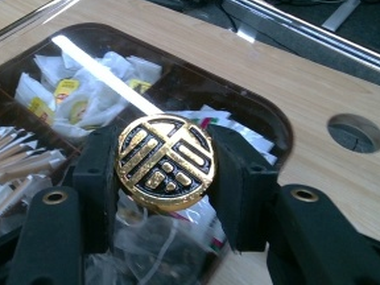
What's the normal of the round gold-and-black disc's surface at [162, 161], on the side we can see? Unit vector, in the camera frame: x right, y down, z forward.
(0.06, -0.51, -0.86)
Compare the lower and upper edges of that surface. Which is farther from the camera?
upper
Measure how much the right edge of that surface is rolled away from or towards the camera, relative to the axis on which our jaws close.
towards by 6 degrees
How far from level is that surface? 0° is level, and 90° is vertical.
5 degrees
